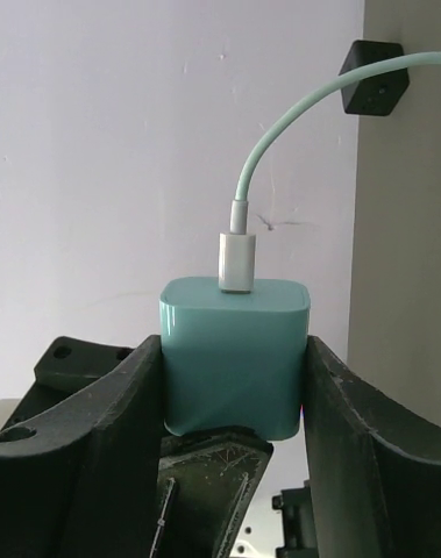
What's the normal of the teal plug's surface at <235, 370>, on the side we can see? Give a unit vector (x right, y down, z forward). [-0.08, 0.24, -0.97]
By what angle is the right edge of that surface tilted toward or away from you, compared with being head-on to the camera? Toward me by 3 deg
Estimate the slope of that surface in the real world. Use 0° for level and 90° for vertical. 80 deg
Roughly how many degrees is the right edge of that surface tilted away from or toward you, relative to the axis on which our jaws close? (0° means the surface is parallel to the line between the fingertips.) Toward me by 2 deg
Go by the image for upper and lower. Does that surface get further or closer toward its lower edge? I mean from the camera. Further
